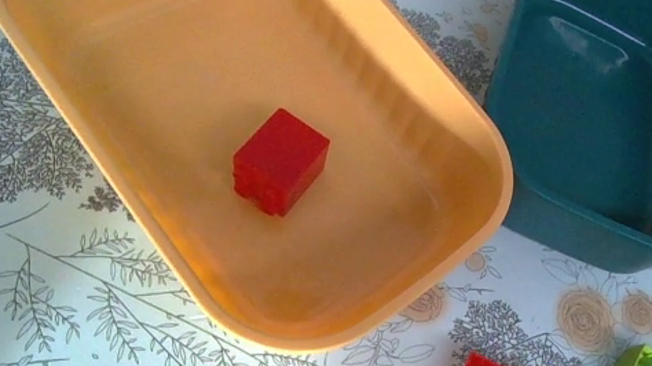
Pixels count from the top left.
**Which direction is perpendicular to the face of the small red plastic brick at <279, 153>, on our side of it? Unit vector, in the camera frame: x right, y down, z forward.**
(0.16, -0.42, -0.89)

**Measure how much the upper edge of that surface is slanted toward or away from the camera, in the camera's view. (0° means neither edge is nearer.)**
28° away

